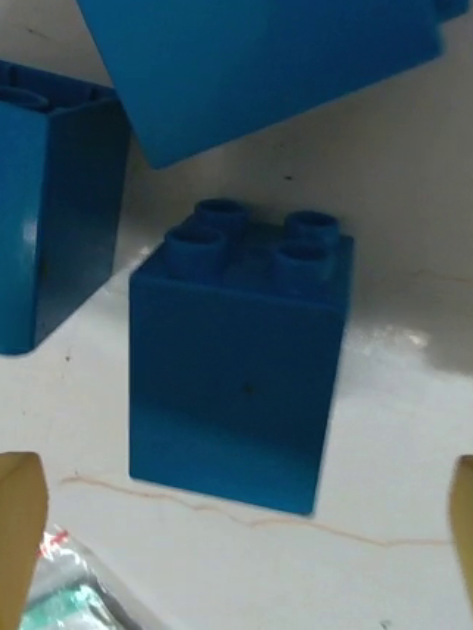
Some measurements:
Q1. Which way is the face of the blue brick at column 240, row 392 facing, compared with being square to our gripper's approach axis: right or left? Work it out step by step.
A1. Normal (right, down, forward): [-0.19, 0.45, -0.87]
Fingers: [0.02, -0.51, 0.86]
Result: left

